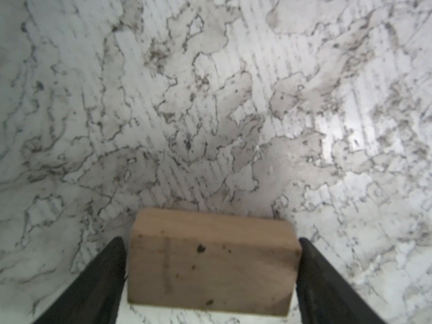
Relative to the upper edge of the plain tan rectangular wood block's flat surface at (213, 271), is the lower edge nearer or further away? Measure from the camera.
Further away.
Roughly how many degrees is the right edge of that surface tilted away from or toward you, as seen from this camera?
2° away.
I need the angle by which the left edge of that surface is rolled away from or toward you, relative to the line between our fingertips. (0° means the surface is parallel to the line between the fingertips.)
0°.
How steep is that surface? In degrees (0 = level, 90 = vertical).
0°.
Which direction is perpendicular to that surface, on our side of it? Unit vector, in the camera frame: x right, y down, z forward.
(0.04, 0.37, -0.93)
